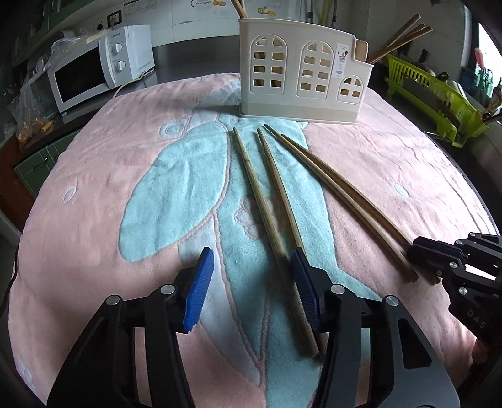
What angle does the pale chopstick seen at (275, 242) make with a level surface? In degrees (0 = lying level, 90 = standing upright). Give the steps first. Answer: Ends: lower (313, 356); upper (234, 127)
Axis, upper to lower (right, down, forward): x=0.24, y=0.78, z=-0.58
Up: x=0.02, y=-0.61, z=-0.79
Result: 1 degree.
